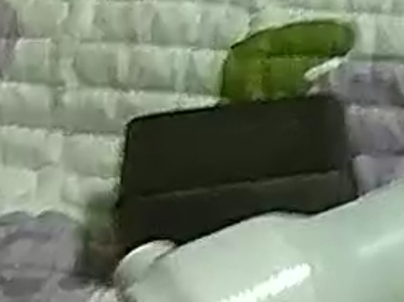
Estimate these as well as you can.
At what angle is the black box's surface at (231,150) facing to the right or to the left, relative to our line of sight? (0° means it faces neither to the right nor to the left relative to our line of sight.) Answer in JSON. {"direction": "left", "degrees": 11}
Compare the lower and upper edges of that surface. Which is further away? upper
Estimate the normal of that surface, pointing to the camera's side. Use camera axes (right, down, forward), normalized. (-0.14, -0.75, -0.65)
